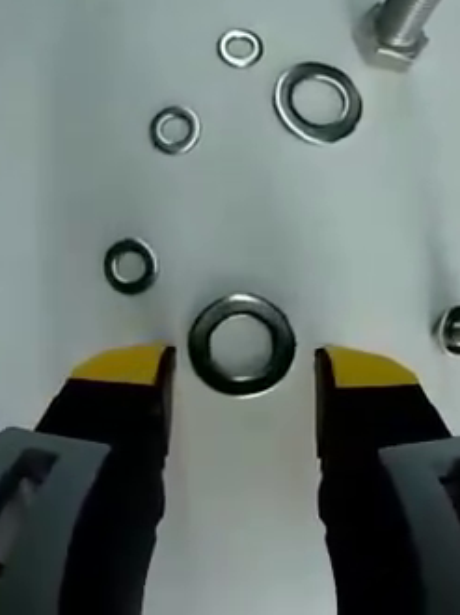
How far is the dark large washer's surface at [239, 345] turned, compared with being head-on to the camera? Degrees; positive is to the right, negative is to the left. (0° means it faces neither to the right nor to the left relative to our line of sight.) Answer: 3
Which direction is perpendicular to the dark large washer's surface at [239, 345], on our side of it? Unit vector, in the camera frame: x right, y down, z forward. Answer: x=0.02, y=0.02, z=-1.00
